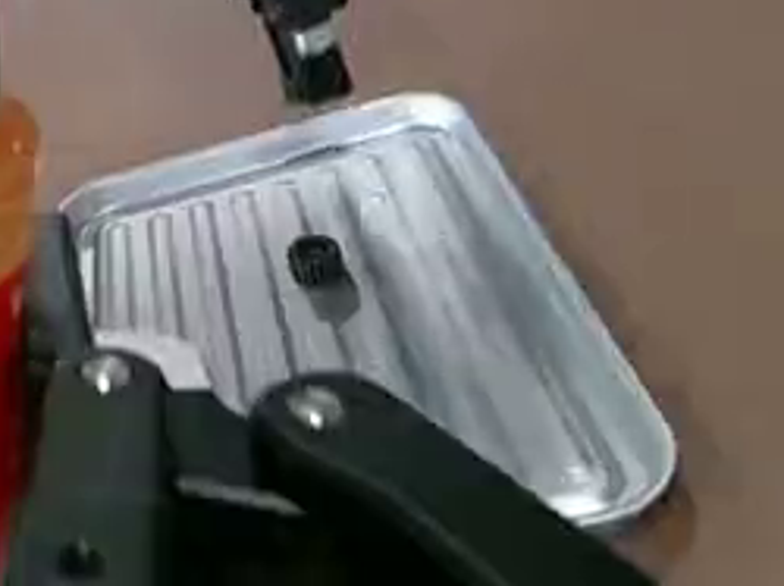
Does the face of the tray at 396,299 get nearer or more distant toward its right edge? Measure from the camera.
Nearer
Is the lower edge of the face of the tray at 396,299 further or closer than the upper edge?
Closer
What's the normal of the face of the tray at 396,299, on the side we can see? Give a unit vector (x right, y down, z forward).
[-0.23, -0.77, -0.59]
